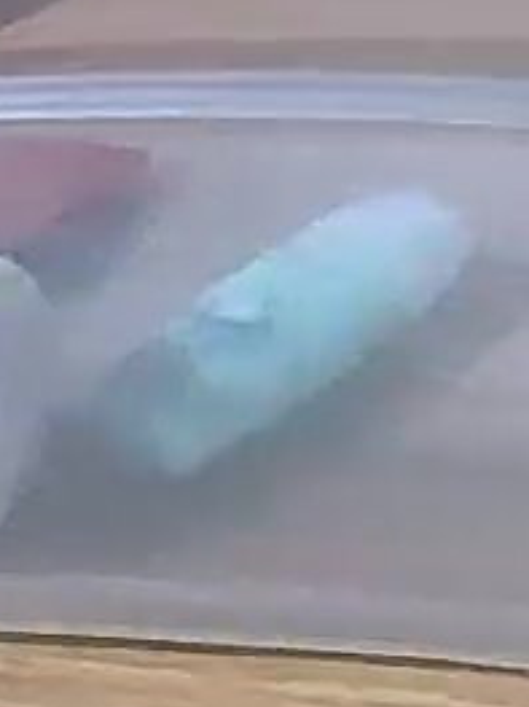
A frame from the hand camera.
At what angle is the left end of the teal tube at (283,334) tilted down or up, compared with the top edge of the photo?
35° down
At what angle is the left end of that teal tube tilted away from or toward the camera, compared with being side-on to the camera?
28° away
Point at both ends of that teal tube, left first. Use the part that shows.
(109,457) and (457,214)
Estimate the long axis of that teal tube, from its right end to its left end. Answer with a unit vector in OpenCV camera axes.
(-0.72, 0.51, 0.47)
